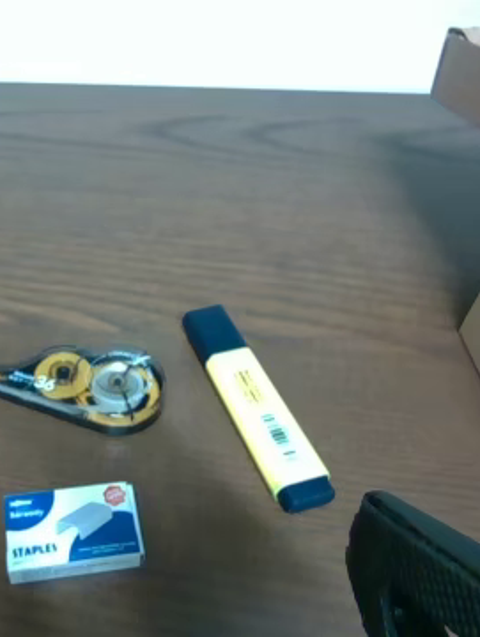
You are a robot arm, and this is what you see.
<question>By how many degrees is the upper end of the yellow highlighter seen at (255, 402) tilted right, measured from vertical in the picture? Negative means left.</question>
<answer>-29</answer>
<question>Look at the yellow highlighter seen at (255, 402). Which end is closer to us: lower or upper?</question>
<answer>Lower.</answer>
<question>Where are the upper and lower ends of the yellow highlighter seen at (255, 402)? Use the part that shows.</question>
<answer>(201, 305) and (313, 509)</answer>
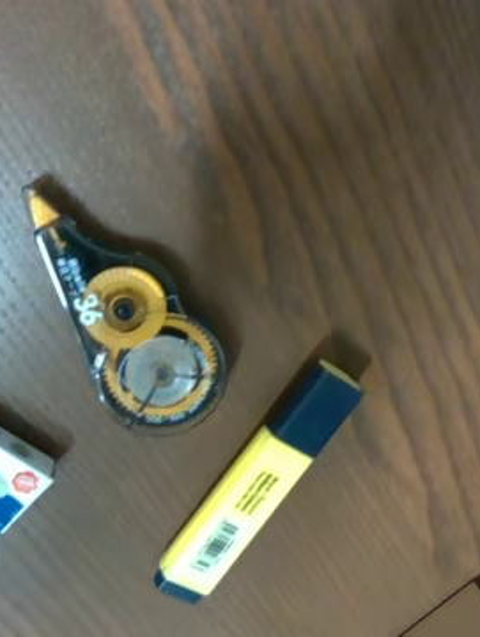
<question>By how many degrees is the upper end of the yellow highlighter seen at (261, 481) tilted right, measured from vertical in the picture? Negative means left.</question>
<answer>39</answer>
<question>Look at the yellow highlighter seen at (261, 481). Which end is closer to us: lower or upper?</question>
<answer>Upper.</answer>
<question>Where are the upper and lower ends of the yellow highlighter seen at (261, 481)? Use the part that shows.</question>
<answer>(346, 375) and (168, 597)</answer>
